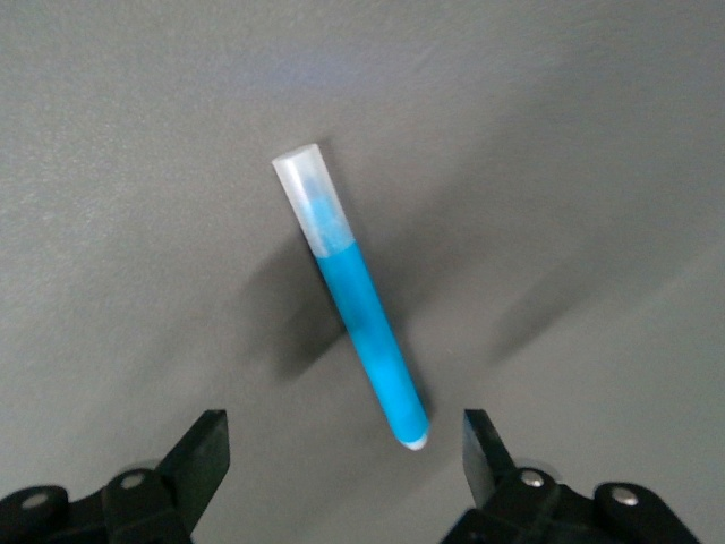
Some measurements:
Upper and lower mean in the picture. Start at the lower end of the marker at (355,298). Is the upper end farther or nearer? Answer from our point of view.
Nearer
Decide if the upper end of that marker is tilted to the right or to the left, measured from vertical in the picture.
Left
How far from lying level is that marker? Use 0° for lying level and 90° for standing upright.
2°
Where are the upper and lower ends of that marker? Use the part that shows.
(293,150) and (419,449)
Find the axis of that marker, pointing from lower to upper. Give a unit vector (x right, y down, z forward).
[-0.34, -0.86, -0.38]
